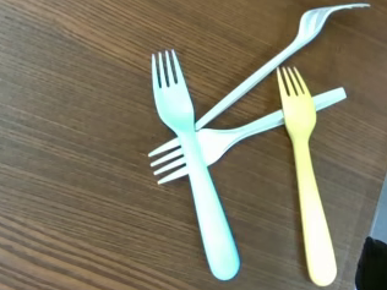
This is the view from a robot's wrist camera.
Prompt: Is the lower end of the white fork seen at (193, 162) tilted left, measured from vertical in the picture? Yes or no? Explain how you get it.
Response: Ends: lower (231, 278); upper (158, 53)
Result: No

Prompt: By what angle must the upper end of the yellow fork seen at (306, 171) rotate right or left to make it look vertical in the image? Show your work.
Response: Ends: upper (291, 65); lower (320, 285)
Result: Turn it right by 8 degrees

